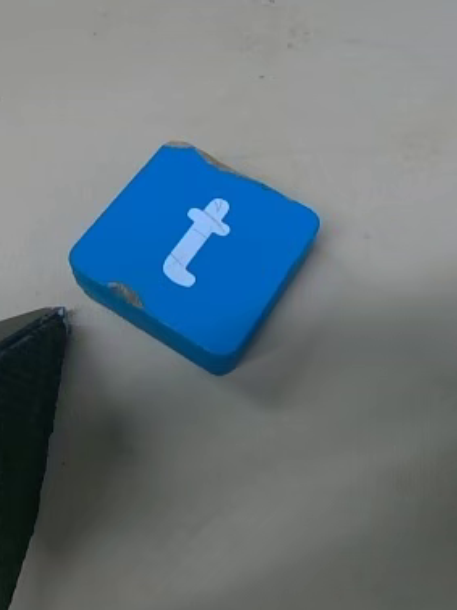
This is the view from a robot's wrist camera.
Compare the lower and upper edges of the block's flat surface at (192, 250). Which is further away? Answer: Upper.
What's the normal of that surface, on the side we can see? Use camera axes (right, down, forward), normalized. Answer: (0.02, -0.41, -0.91)
